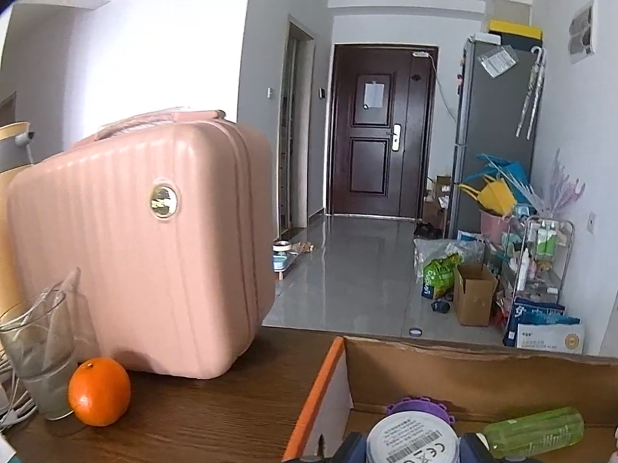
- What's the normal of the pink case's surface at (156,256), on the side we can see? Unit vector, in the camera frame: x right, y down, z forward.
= (-0.22, 0.25, -0.94)
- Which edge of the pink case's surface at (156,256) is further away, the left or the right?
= the left edge
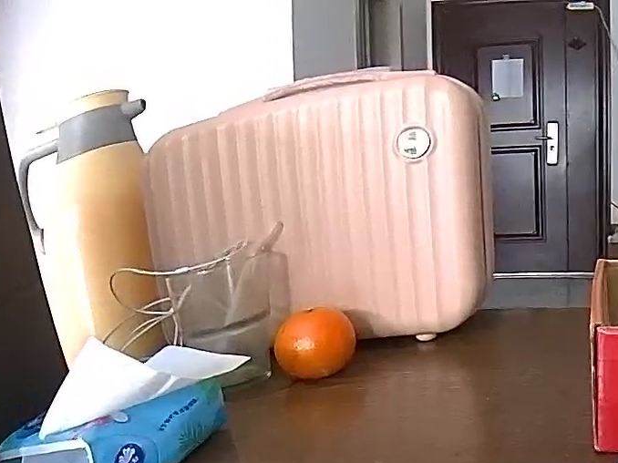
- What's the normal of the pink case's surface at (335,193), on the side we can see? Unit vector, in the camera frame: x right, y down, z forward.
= (-0.32, 0.13, -0.94)
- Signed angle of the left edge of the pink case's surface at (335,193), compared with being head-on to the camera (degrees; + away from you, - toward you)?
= 17
